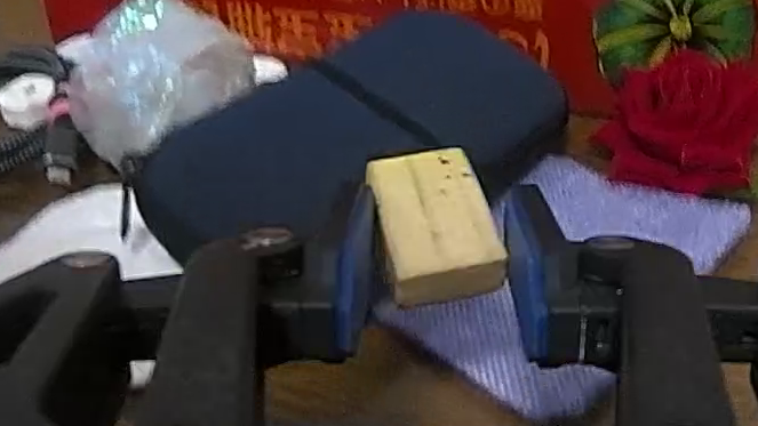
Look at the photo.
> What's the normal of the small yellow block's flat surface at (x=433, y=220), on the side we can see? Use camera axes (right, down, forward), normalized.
[-0.07, -0.73, -0.68]
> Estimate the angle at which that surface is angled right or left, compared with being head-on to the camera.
left by 3°
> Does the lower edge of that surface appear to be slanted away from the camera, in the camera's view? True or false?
false
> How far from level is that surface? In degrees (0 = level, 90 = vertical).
6°
